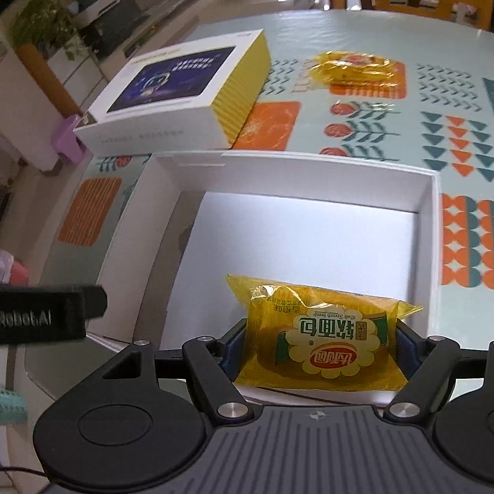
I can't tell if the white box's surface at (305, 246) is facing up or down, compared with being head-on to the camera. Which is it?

up

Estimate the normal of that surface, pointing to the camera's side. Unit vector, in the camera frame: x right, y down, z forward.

[-0.31, -0.37, -0.87]

